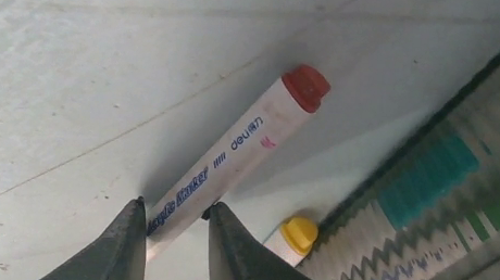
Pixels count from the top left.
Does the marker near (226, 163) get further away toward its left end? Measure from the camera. yes
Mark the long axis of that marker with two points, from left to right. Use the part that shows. (136, 249) and (320, 74)
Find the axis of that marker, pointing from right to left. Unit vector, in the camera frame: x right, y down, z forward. [-0.63, 0.61, 0.49]
